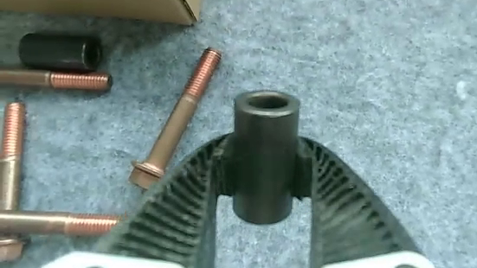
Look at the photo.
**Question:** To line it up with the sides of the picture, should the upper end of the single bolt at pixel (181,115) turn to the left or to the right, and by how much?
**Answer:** Turn it left by 28°

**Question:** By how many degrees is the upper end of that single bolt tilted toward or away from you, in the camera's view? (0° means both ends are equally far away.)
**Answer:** Away by 9°

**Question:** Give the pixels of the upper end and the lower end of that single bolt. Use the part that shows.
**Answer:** (215,49) and (142,188)

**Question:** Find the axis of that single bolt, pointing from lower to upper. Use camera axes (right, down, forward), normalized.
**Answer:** [0.40, -0.90, 0.17]

